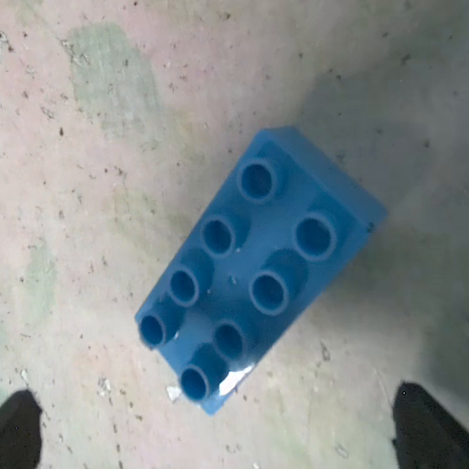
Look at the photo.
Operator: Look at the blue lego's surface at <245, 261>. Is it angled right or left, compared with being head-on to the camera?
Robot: left
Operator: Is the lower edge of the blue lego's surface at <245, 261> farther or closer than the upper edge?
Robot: farther
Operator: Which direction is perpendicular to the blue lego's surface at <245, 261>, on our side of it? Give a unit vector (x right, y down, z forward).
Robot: (-0.46, 0.22, -0.86)
